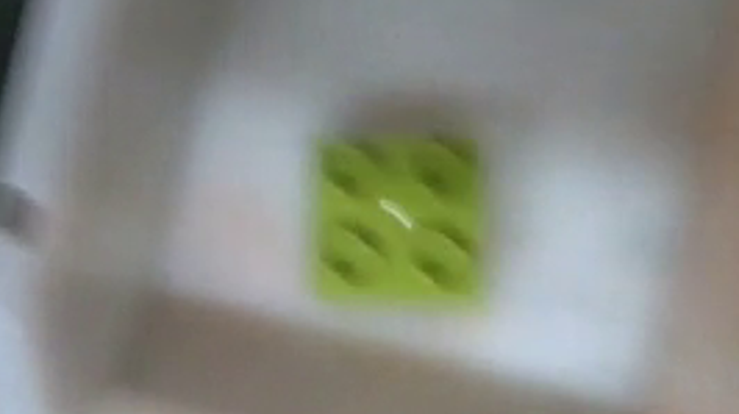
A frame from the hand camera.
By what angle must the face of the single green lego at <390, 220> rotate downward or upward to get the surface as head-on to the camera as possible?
turn it downward by 5 deg
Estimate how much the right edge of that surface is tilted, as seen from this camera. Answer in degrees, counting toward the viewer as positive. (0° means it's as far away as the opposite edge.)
-1
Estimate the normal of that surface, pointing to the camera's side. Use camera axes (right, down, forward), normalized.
x=-0.01, y=-0.10, z=-1.00
